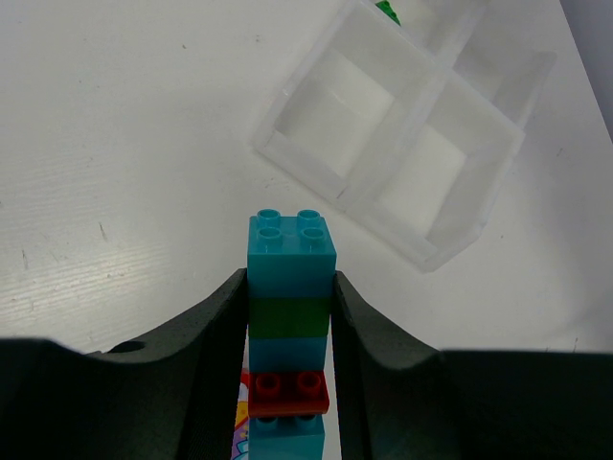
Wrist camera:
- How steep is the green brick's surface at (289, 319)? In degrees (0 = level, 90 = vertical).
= 35 deg
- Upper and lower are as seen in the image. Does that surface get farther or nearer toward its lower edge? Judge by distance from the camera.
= Farther
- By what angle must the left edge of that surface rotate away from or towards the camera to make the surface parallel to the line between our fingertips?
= Turn it away from the camera by 5 deg
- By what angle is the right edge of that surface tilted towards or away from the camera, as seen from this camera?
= Away from the camera by 4 deg
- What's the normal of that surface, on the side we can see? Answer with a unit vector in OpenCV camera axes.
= (0.09, 0.41, -0.91)
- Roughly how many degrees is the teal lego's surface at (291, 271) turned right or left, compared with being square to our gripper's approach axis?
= Right by 7 deg
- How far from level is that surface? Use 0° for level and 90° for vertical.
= 35 deg
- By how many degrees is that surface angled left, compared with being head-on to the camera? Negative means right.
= -4
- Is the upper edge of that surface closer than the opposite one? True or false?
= True
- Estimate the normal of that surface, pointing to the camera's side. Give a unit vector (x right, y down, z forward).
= (0.10, 0.42, -0.90)
